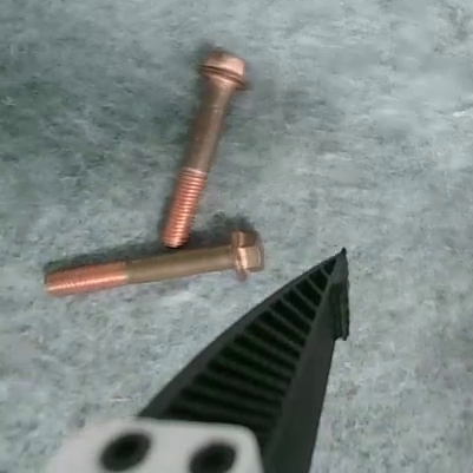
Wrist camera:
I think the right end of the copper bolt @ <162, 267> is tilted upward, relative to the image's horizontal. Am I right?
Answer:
Yes.
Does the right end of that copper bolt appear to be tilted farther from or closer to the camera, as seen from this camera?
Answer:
Closer.
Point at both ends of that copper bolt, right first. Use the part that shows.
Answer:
<263, 251> and <45, 286>
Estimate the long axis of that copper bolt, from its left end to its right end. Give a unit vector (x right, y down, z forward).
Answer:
x=0.97, y=-0.15, z=-0.18
